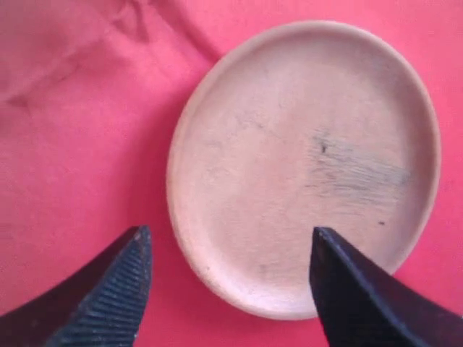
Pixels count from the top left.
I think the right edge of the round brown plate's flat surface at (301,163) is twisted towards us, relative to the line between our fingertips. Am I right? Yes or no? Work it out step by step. Normal (right, down, forward): x=0.26, y=0.21, z=-0.94
Line between the fingertips: x=1.00, y=0.00, z=0.01
Result: no
